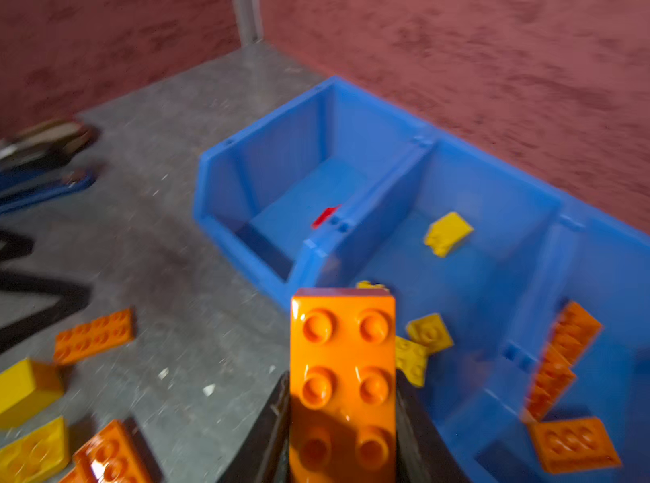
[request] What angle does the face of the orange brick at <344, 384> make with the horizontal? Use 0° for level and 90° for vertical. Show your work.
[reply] Normal (right, down, forward): (-0.02, -0.08, -1.00)
Up: (0.00, -0.55, -0.84)
Result: 29 degrees
